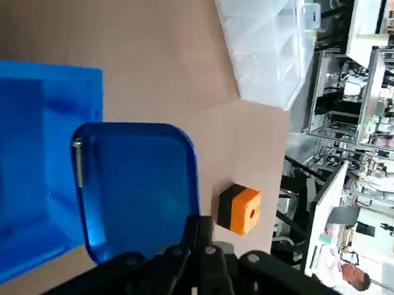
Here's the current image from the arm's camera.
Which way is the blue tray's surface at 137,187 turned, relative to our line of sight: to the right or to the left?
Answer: left
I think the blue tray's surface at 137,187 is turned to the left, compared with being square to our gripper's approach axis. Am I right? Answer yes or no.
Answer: yes
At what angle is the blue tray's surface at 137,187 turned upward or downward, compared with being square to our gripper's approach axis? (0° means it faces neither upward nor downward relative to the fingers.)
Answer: down by 5°
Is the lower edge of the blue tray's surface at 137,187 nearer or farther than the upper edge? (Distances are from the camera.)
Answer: farther
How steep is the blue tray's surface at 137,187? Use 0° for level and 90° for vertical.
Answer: 65°
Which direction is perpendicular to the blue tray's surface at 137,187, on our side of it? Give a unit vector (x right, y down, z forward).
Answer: (-0.24, 0.25, -0.94)
